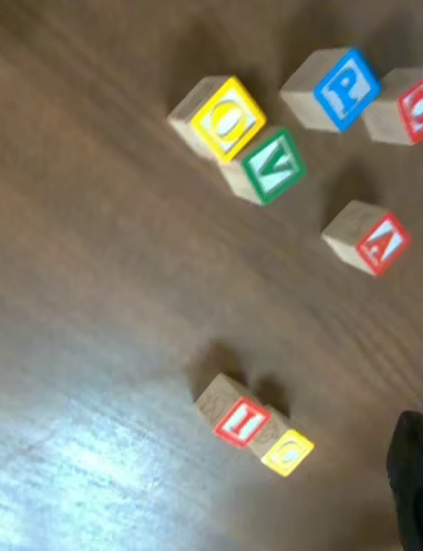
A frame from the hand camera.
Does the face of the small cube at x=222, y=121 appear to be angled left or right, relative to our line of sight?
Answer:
right
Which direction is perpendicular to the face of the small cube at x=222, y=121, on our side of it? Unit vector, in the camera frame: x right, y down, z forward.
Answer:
(0.42, 0.34, -0.84)
